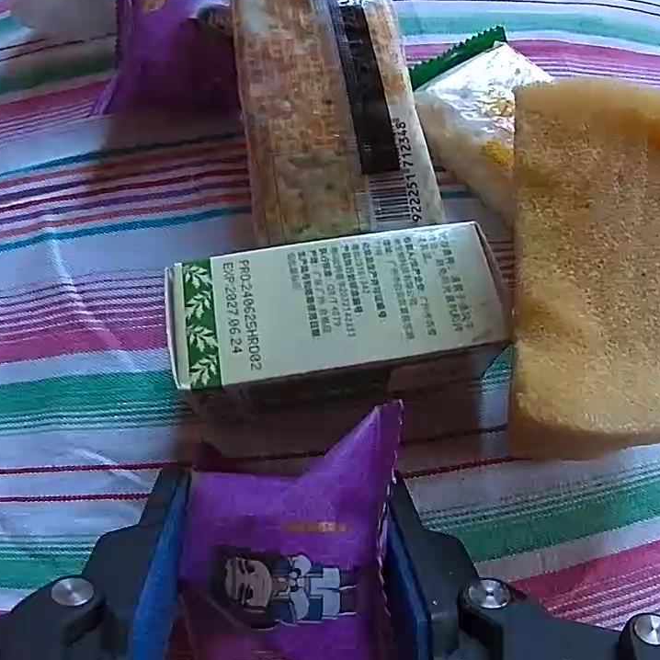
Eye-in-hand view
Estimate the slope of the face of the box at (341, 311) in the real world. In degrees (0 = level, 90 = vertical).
1°
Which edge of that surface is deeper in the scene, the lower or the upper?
upper
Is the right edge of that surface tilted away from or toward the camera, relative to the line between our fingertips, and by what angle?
toward by 5°
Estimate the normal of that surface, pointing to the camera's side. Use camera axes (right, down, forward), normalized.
x=0.01, y=-0.37, z=-0.93
